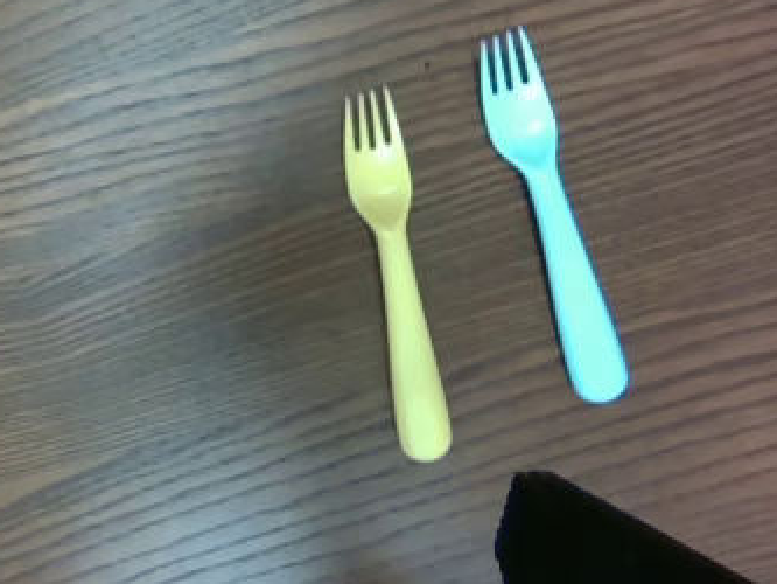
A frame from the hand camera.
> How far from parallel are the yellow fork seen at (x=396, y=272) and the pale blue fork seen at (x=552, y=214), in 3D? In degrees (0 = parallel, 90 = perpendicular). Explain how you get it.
Ends: lower (x=431, y=461); upper (x=363, y=92)
Axis, upper to lower (right, down, forward): x=0.16, y=0.96, z=0.23
Other ends: upper (x=494, y=37); lower (x=611, y=402)
Other axis, lower to upper: x=-0.30, y=-0.92, z=-0.26
Result: 8°
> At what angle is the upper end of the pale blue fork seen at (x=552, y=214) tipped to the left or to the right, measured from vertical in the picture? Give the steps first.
Ends: upper (x=494, y=37); lower (x=611, y=402)
Result: left by 18°
